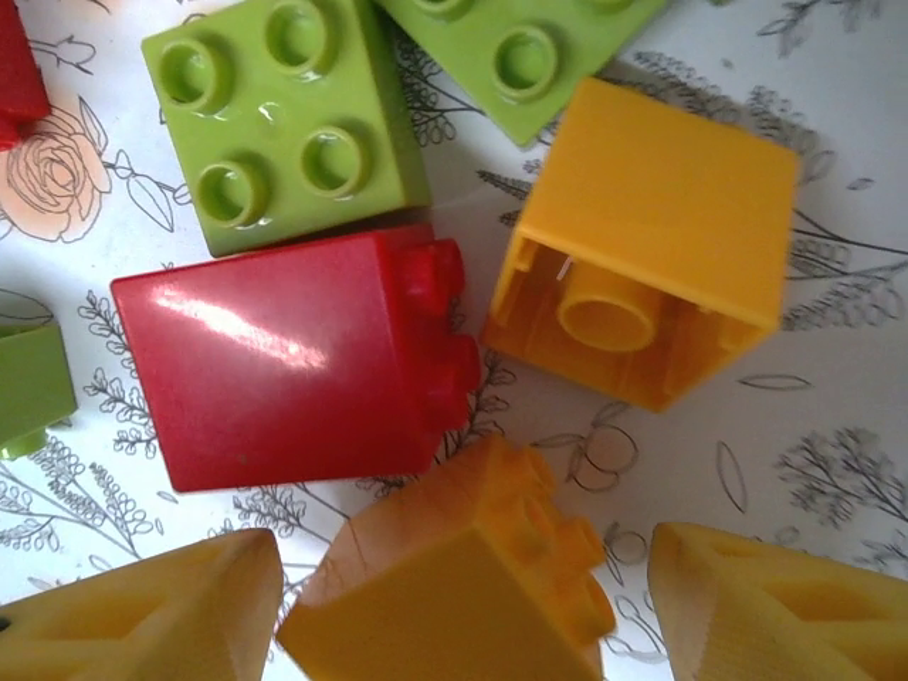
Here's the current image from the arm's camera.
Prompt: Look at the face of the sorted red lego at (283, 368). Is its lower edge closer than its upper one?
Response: Nope

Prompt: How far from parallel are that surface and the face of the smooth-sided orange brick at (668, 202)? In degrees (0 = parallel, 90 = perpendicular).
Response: 41 degrees

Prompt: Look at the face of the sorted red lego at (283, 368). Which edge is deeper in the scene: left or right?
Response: Left

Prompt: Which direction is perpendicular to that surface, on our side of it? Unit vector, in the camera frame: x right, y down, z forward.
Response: [-0.15, 0.23, -0.96]

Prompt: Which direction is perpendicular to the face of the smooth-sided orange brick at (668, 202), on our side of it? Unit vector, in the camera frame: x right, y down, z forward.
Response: [0.12, -0.41, -0.90]

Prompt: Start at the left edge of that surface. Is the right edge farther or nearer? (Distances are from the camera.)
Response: Farther

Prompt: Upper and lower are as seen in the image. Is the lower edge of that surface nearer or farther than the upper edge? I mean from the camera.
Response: Nearer

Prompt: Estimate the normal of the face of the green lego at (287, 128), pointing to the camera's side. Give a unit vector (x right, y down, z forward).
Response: [-0.14, 0.25, -0.96]

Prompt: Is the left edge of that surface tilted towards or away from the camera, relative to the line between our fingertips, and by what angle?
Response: 8 degrees away

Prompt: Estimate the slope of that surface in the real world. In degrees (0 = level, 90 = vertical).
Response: 2 degrees

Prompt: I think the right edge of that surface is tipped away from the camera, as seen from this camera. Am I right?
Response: Nope

